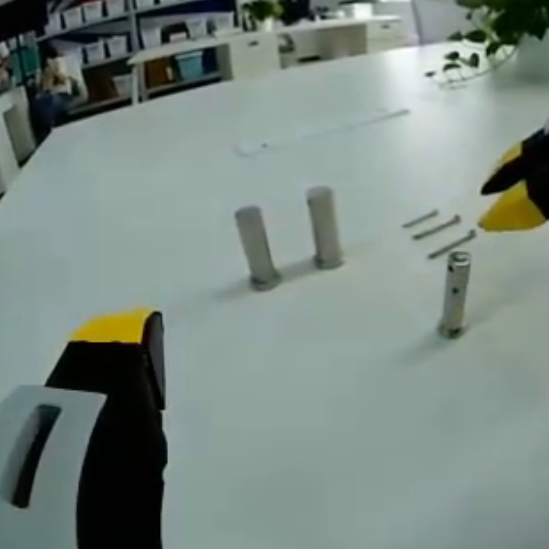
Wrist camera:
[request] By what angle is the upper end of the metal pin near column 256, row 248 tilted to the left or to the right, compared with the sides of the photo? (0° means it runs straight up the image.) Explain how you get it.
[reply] Ends: upper column 245, row 207; lower column 268, row 289
Result: 15° left.
